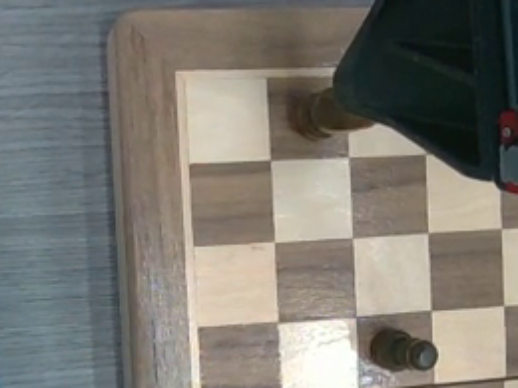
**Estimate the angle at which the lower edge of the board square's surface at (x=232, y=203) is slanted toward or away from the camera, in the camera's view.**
4 degrees toward

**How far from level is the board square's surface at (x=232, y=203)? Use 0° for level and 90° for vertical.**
0 degrees

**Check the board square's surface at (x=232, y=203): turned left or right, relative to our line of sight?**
right

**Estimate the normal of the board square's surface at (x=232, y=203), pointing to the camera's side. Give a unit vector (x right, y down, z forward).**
(0.32, -0.08, -0.94)

